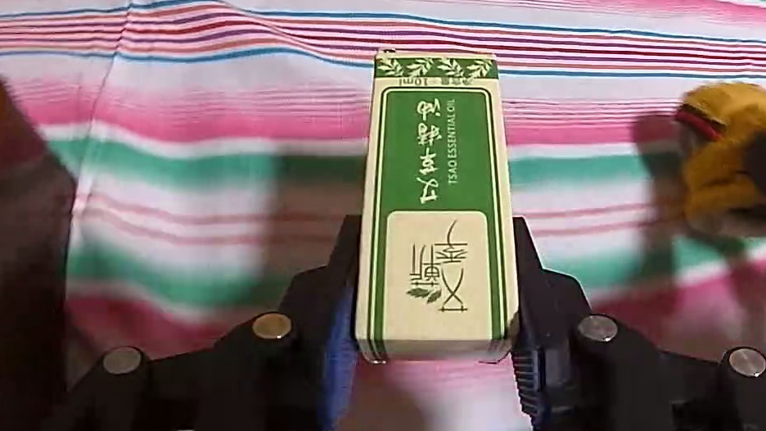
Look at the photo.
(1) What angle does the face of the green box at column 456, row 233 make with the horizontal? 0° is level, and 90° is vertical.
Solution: 11°
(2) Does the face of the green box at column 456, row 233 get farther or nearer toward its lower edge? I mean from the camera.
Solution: Nearer
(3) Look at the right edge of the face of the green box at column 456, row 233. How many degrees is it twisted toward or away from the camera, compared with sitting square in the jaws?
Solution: 2° toward
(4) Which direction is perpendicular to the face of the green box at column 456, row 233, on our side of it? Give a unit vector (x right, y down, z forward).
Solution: (-0.09, -0.47, -0.88)
